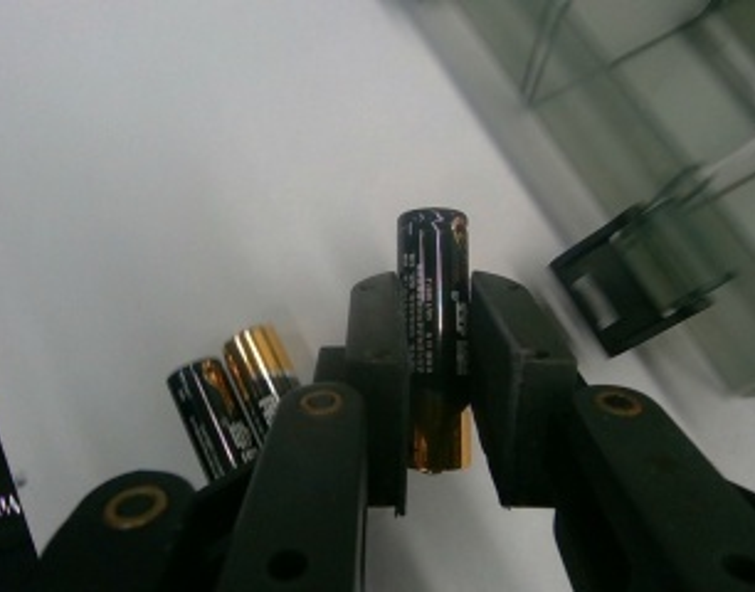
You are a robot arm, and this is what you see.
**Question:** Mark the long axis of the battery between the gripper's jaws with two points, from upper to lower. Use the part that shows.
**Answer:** <436, 207> and <440, 472>

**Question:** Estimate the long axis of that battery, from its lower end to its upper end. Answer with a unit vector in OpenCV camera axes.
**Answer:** x=-0.01, y=-1.00, z=0.08

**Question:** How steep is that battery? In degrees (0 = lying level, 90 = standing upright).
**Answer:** 9 deg.

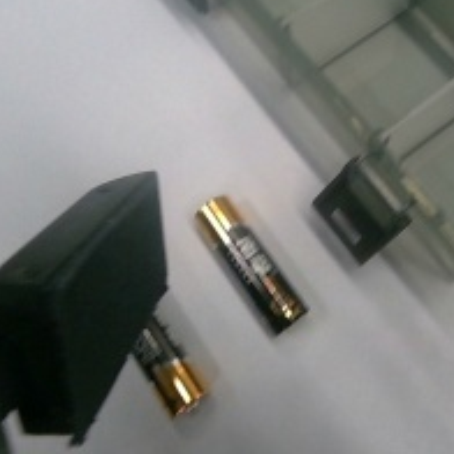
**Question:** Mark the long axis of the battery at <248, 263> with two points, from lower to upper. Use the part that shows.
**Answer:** <293, 323> and <204, 203>

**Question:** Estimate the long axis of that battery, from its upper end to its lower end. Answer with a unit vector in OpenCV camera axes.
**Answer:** x=0.57, y=0.77, z=-0.30

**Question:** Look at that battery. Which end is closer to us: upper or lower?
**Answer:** Lower.

